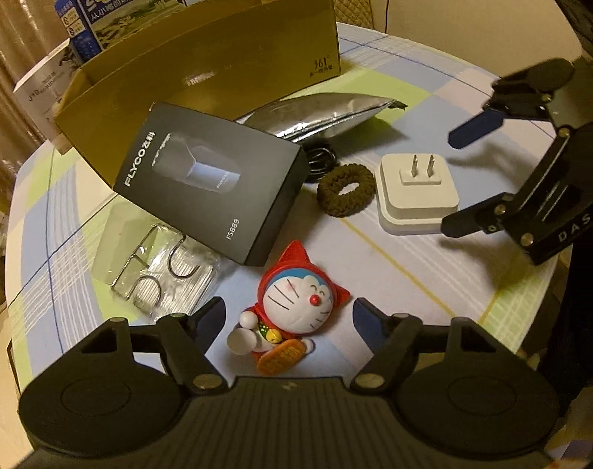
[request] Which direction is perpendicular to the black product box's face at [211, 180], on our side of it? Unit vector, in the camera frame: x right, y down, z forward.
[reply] x=-0.13, y=-0.10, z=-0.99
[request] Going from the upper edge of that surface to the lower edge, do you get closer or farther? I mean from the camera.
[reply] Closer
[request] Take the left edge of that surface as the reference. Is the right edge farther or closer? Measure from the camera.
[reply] Closer
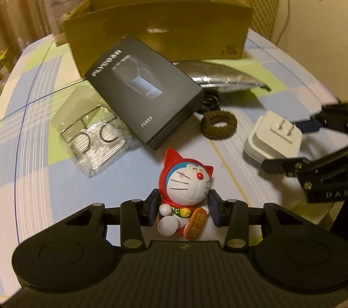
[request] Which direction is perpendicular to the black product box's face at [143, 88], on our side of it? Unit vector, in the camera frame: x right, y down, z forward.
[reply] x=-0.10, y=-0.10, z=-0.99
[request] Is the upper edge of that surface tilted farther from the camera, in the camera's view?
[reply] Yes
